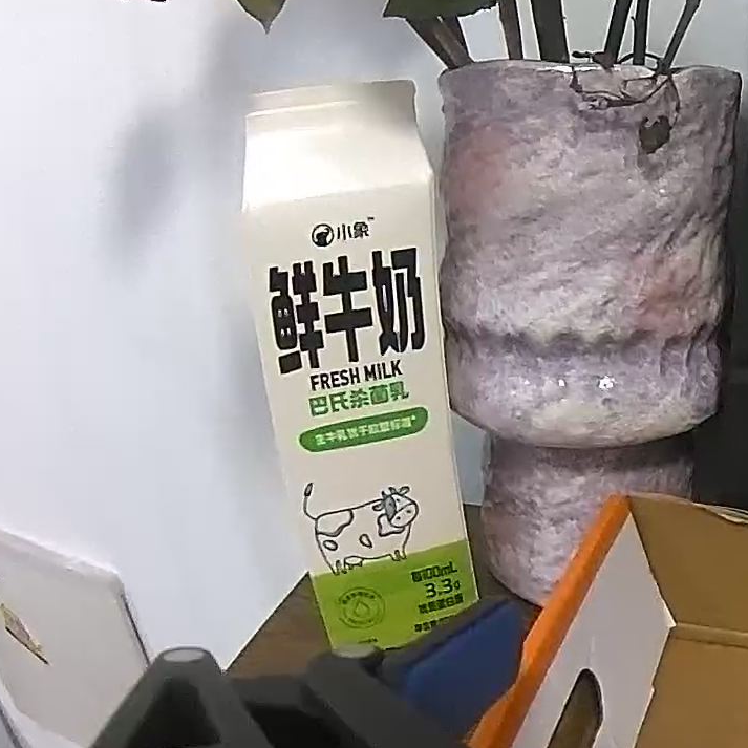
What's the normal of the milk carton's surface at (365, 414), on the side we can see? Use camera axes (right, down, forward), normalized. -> x=0.10, y=0.31, z=-0.95
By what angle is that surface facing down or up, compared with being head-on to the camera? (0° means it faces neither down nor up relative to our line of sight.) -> Down by 21°
